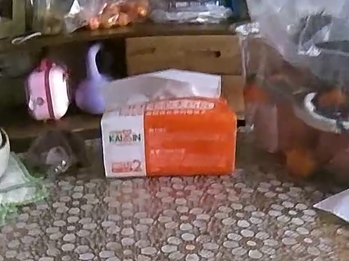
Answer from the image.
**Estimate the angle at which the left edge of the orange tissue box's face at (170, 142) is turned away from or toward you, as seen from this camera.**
1 degree toward me

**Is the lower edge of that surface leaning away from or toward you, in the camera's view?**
Away from me

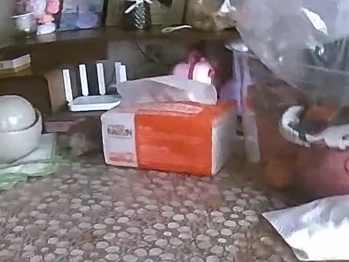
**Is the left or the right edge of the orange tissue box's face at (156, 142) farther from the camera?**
The left edge

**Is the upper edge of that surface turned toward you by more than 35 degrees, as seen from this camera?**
No

